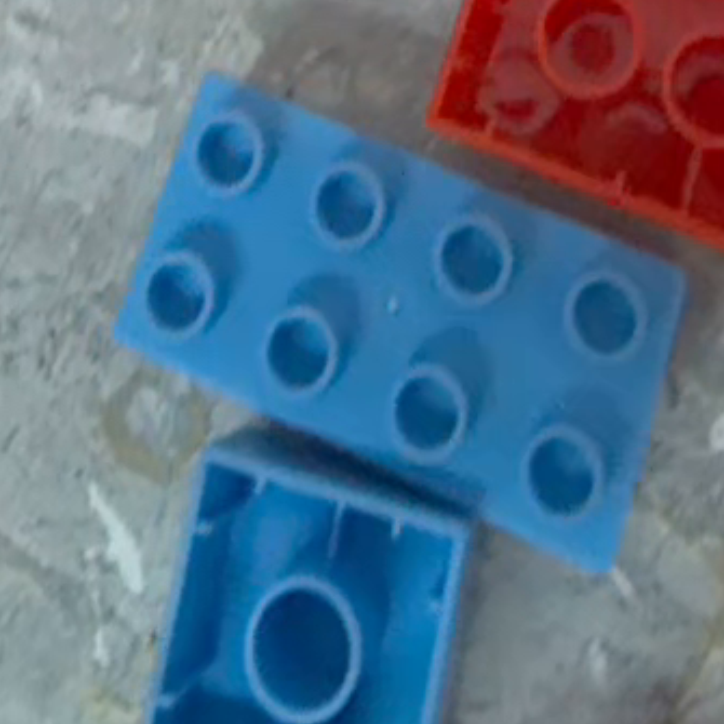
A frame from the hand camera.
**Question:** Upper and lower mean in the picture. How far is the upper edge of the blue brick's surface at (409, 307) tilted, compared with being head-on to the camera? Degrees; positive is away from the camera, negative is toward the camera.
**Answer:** -6

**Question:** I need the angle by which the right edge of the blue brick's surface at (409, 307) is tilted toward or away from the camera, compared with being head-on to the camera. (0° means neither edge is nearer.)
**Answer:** toward the camera by 9°

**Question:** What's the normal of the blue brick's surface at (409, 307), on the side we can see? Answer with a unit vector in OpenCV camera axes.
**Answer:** [-0.18, 0.12, -0.98]

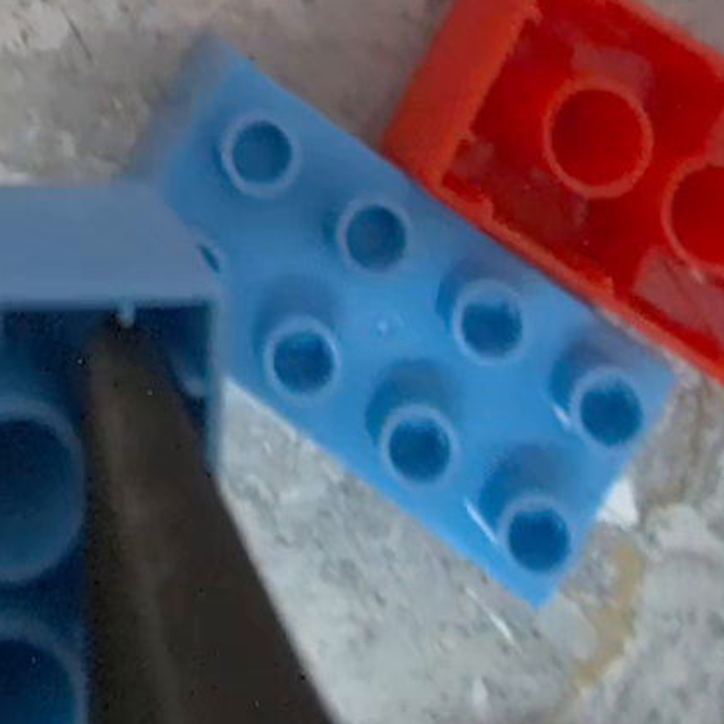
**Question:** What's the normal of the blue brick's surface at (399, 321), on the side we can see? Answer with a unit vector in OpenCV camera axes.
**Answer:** [0.26, 0.34, -0.90]

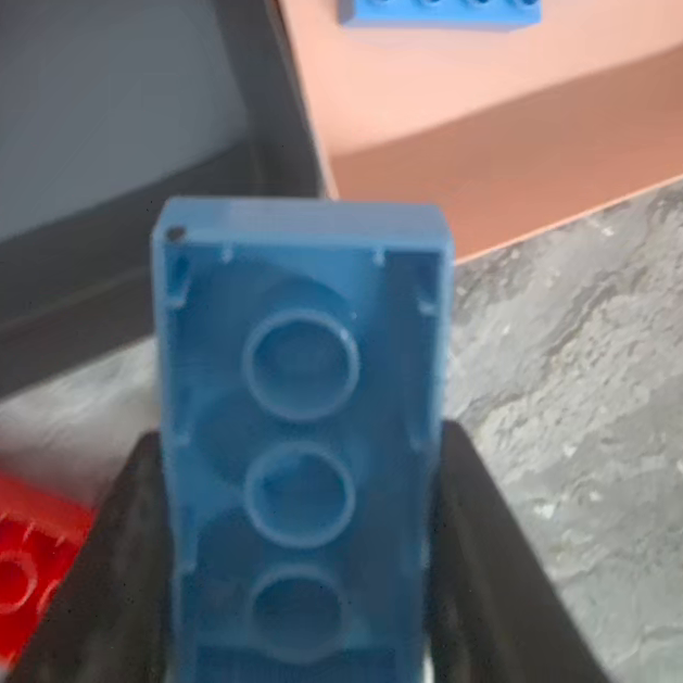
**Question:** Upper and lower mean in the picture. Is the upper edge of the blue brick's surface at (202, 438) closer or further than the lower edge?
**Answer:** closer

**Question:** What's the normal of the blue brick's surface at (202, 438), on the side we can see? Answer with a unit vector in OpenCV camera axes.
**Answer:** [-0.01, 0.54, -0.84]

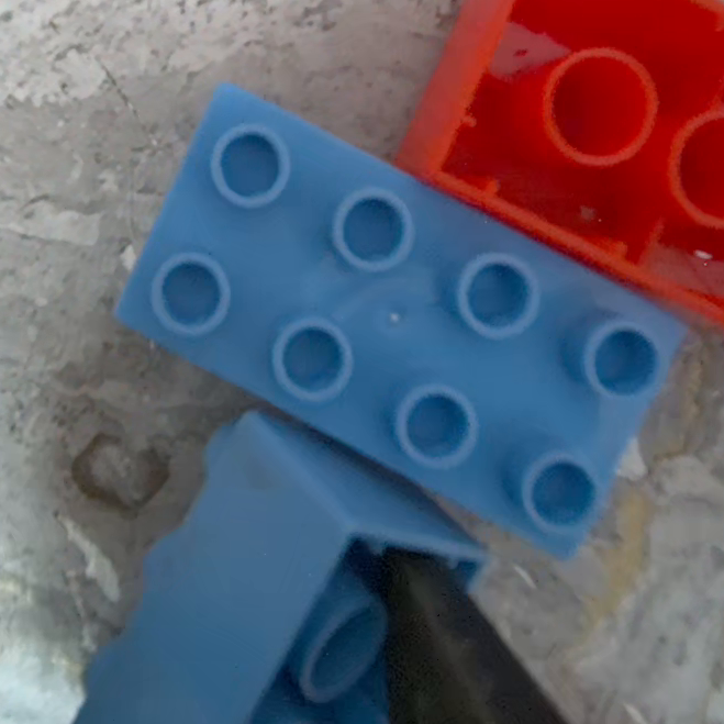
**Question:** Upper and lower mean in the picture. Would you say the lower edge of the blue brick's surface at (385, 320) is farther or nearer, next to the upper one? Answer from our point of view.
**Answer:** farther

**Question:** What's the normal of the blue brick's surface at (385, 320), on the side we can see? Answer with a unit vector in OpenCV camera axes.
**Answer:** [0.17, 0.25, -0.95]

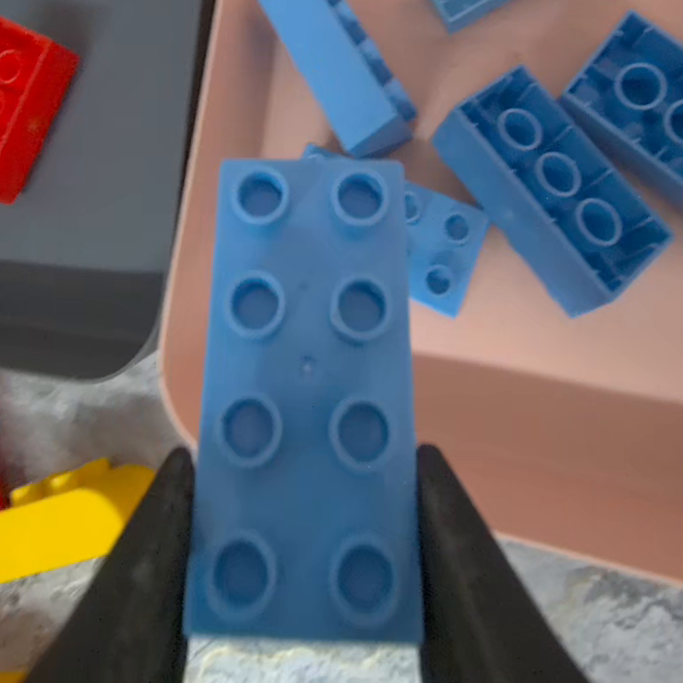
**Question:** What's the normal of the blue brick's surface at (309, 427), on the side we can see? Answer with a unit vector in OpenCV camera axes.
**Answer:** [0.06, -0.04, -1.00]

